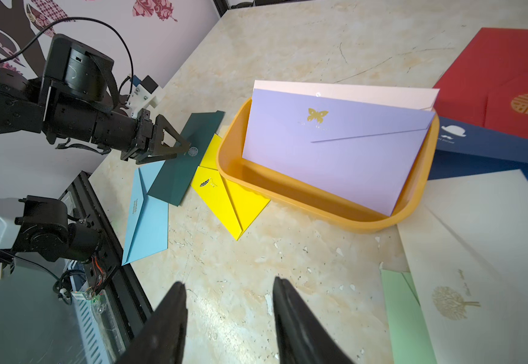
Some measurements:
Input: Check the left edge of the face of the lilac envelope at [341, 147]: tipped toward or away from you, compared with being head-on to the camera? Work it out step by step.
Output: Normal (right, down, forward): (-0.52, 0.19, -0.83)
Result: away
